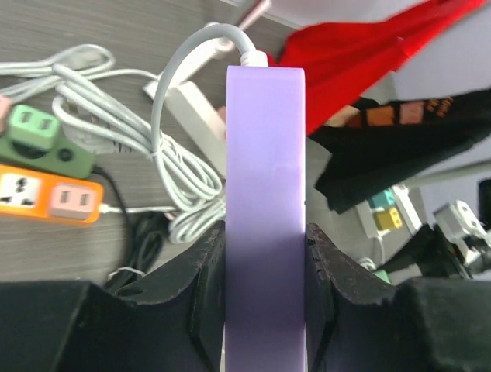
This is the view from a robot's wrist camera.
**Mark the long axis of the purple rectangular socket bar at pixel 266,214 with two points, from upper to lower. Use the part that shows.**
267,66 and 265,371

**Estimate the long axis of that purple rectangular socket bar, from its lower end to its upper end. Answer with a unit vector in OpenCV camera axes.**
(0.01, -1.00, 0.03)

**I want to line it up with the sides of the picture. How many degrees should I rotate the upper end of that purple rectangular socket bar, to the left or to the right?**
0 deg

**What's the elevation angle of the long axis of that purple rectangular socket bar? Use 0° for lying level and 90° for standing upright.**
14 deg

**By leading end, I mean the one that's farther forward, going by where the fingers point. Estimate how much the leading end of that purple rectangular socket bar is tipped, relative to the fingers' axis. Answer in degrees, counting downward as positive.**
-38

